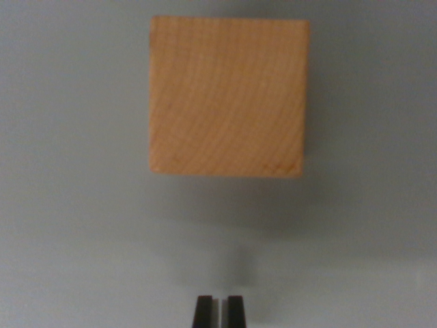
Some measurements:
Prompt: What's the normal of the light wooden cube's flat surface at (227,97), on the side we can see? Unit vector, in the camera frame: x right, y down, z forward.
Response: (-0.01, 0.06, -1.00)

